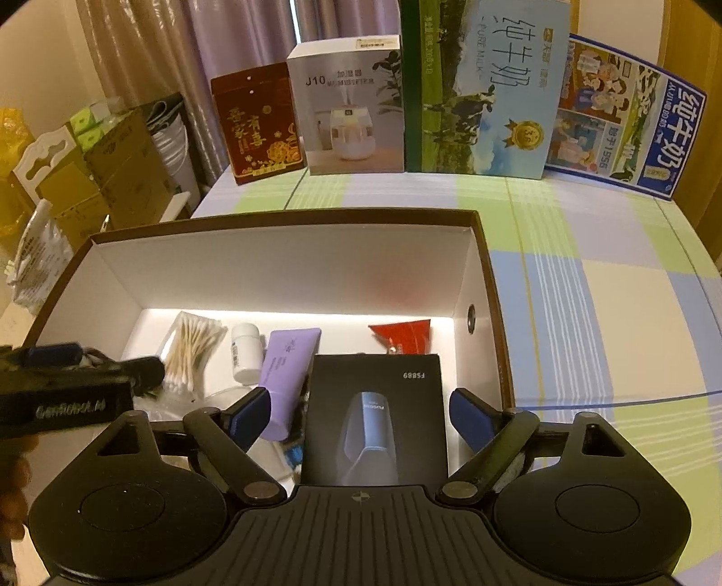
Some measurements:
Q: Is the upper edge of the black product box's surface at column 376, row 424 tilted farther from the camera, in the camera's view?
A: yes
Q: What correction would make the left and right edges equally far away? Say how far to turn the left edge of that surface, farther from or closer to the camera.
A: 0°
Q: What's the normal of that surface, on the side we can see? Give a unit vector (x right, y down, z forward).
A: x=-0.04, y=-0.65, z=-0.76
